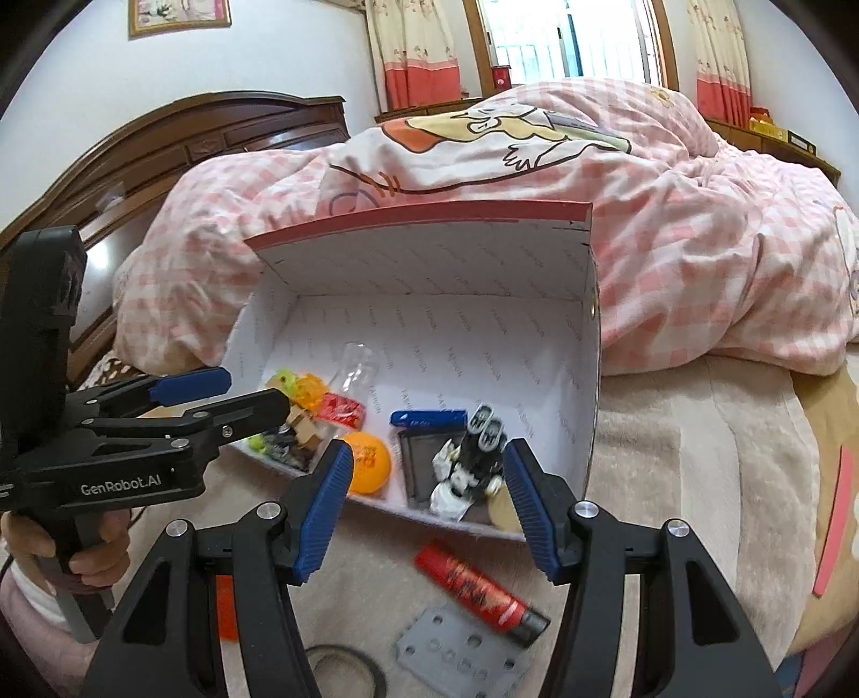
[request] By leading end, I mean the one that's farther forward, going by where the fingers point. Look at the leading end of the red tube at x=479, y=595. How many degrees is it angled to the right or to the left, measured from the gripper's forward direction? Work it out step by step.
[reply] Ends: left x=420, y=549; right x=540, y=636
Axis, right to left (right, down, forward): (-0.71, -0.33, 0.62)
Fingers: (0.00, -0.22, 0.98)
Result: 46 deg left
